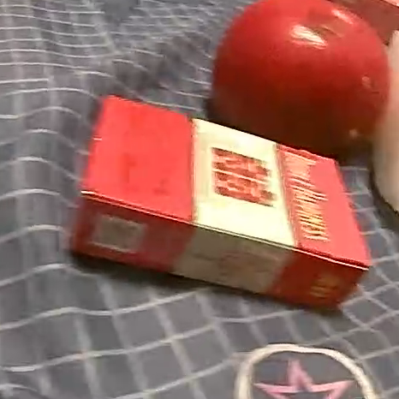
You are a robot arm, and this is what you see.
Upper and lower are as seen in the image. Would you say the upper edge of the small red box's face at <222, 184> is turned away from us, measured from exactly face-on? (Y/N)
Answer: Y
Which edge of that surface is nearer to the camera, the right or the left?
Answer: the left edge
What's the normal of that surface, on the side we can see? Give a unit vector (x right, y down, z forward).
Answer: x=0.29, y=-0.72, z=-0.63
